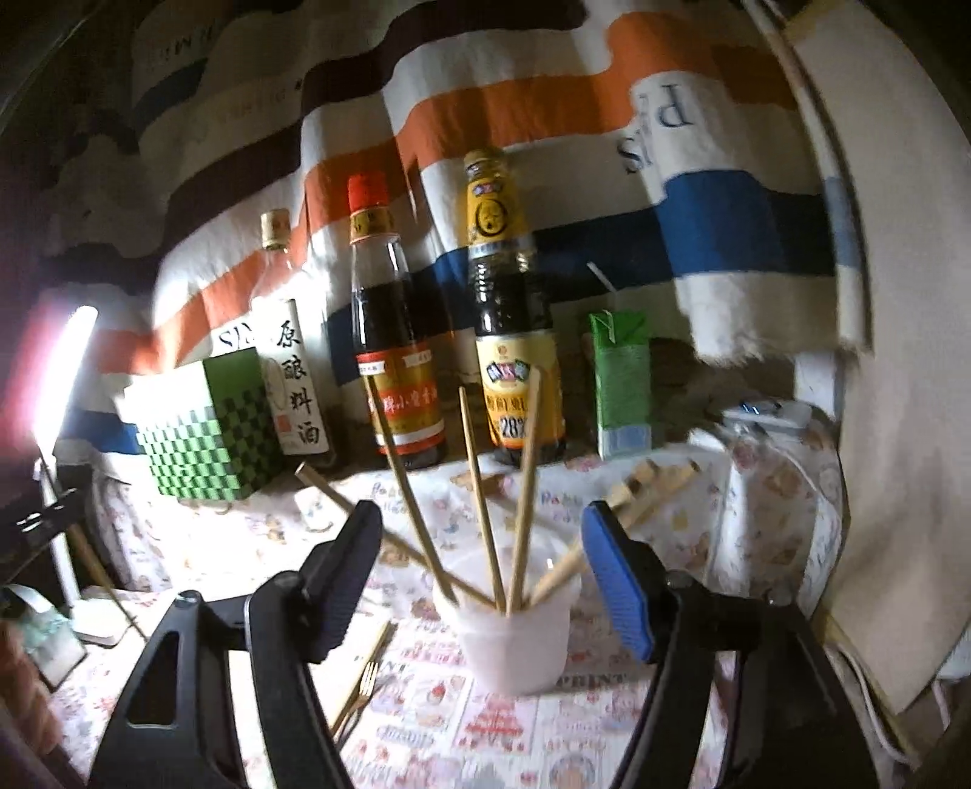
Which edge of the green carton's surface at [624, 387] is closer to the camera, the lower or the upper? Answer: the upper edge
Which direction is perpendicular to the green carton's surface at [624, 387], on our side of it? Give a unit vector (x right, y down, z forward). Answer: [-0.09, 0.23, -0.97]
